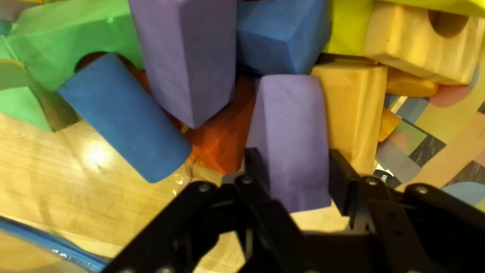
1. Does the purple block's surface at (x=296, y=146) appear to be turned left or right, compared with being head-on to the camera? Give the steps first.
Normal (right, down, forward): [0.22, -0.02, -0.97]
Result: right
